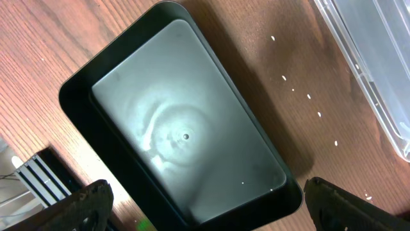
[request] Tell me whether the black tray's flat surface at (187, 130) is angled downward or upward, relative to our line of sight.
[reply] down
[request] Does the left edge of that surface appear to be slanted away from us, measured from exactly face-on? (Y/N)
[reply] Y
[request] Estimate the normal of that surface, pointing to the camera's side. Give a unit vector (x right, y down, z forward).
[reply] [-0.15, 0.25, -0.96]
